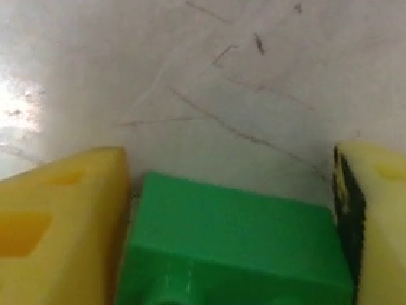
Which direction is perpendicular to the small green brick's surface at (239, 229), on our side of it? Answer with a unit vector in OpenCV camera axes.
(0.19, -0.88, -0.43)
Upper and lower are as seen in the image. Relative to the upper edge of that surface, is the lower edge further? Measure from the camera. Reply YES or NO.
NO
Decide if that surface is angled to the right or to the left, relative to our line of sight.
Right
